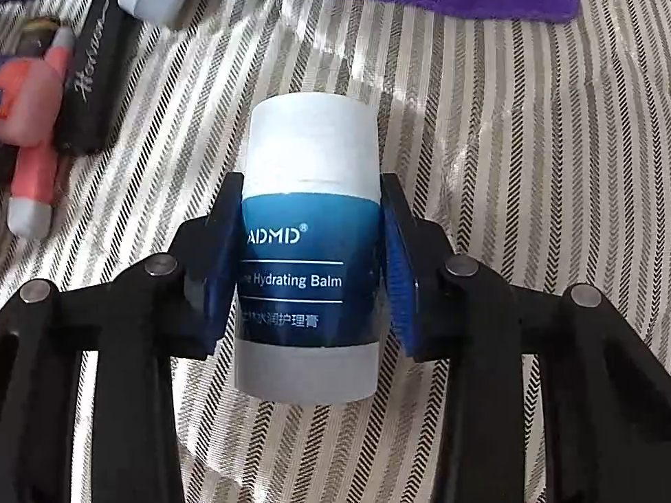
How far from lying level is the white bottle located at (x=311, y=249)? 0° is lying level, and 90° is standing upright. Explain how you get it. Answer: Ends: upper (x=311, y=93); lower (x=310, y=403)
Axis, lower to upper (right, down, forward): [-0.01, -1.00, 0.03]
Up: [-0.02, -0.07, -1.00]
Result: 2 degrees
